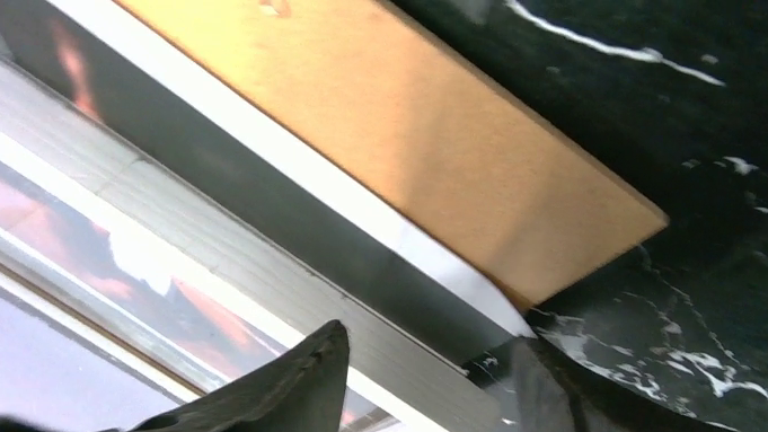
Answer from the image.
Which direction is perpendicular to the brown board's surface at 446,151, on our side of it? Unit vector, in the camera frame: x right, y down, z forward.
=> [-0.45, 0.64, -0.63]
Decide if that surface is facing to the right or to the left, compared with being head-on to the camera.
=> To the left
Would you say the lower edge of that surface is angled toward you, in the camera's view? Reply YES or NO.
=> NO
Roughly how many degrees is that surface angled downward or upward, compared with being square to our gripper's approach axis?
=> 0°
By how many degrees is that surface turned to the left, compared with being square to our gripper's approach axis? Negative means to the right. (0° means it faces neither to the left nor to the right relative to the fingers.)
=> 22
